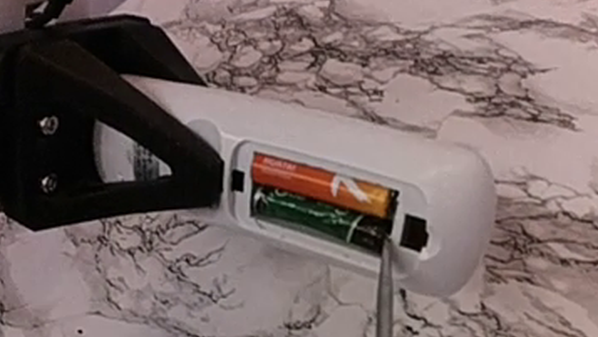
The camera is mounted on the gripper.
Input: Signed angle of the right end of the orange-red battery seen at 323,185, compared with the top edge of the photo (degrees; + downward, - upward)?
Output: 16
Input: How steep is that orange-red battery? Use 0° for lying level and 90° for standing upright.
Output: 10 deg
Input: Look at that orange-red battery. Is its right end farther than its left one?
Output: No
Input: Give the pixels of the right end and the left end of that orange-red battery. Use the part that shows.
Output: 394,207 and 252,166
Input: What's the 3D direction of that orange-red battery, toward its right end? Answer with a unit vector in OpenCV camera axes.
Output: (0.86, 0.24, -0.44)
